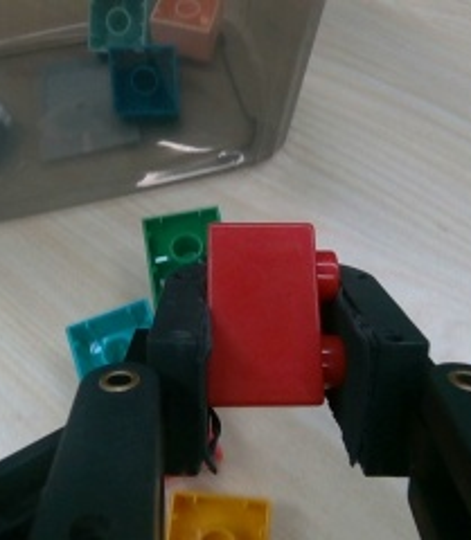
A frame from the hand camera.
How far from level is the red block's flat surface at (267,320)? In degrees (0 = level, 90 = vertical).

9 degrees

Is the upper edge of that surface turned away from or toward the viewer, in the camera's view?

Away

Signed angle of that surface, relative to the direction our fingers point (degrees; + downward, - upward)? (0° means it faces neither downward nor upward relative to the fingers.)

-35

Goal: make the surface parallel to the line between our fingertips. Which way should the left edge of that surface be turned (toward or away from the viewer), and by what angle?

Turn it 3 degrees toward the viewer

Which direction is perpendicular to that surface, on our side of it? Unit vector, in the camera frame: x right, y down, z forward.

x=-0.02, y=-0.29, z=-0.96

